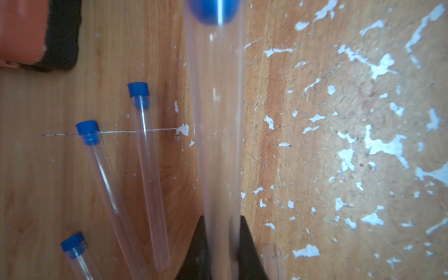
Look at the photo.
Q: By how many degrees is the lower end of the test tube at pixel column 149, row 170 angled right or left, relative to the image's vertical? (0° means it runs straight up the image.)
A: Right by 8 degrees
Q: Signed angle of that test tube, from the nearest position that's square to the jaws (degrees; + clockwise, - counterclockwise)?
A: -8
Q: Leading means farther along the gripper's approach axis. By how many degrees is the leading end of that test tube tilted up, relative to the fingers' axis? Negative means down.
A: 65
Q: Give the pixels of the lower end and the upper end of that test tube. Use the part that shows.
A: column 163, row 269 and column 138, row 82
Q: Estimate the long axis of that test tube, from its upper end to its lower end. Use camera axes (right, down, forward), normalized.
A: (0.13, 0.99, 0.05)
